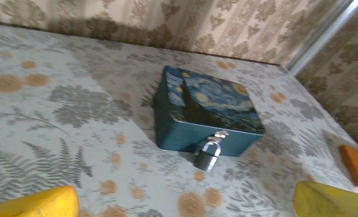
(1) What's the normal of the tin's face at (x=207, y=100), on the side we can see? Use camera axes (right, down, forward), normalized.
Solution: (0.38, -0.66, -0.65)
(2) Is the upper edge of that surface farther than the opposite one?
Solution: Yes.
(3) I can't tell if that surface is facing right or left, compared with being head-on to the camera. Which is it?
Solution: Right.
